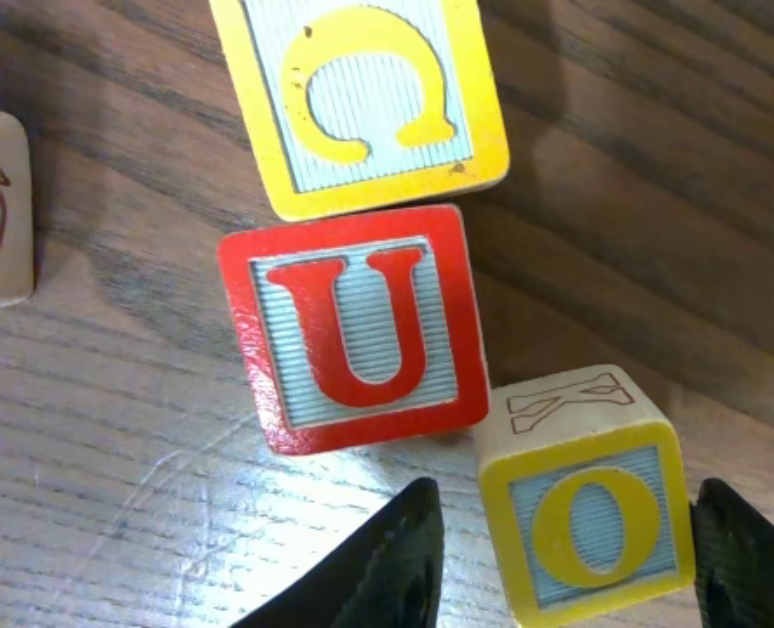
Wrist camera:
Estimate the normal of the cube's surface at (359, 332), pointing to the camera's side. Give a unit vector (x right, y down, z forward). x=-0.14, y=0.18, z=-0.97
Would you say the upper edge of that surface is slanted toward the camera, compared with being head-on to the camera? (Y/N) Y
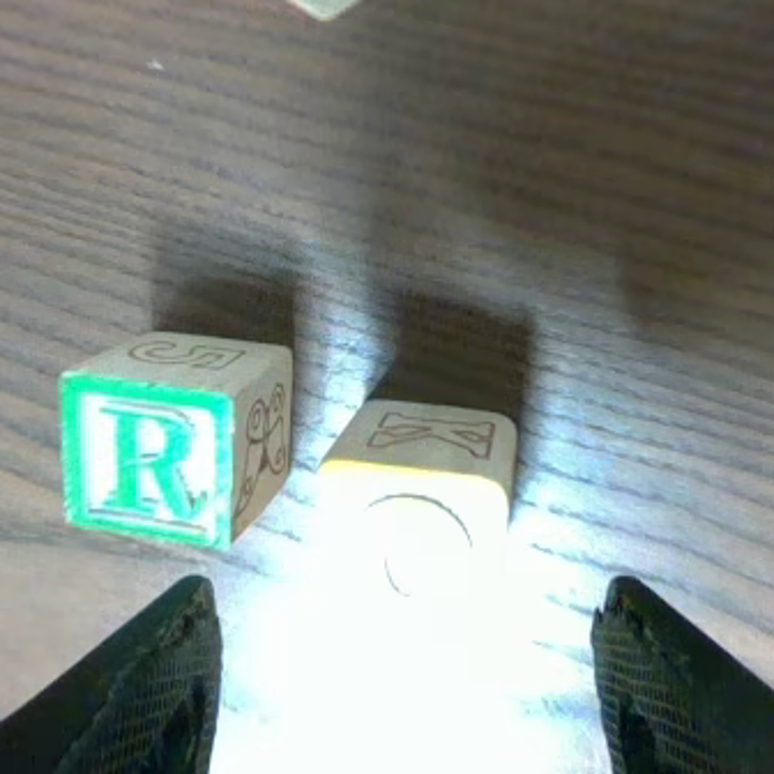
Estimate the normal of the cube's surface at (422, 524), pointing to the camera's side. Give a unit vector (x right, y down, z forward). x=-0.14, y=0.34, z=-0.93
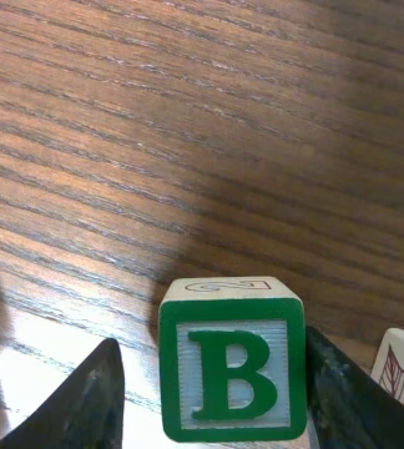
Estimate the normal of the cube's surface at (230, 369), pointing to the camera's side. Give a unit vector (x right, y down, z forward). x=0.00, y=0.00, z=-1.00
